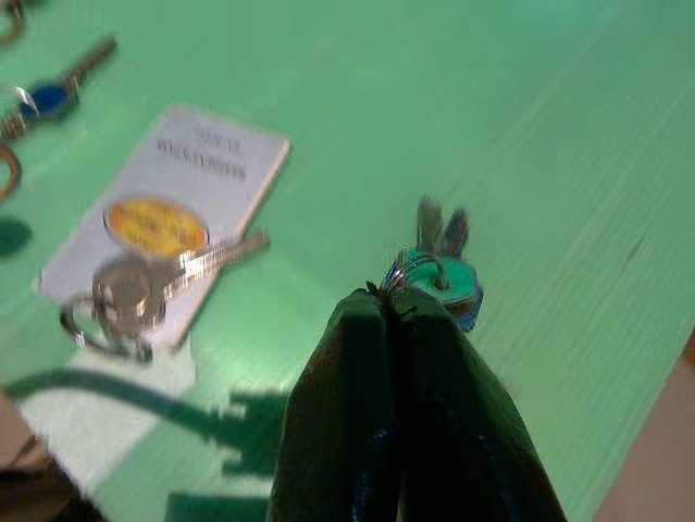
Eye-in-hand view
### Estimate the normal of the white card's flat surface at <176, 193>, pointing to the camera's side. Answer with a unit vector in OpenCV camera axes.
x=-0.02, y=-0.42, z=-0.91

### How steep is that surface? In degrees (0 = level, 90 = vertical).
2 degrees

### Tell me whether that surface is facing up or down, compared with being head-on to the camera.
up

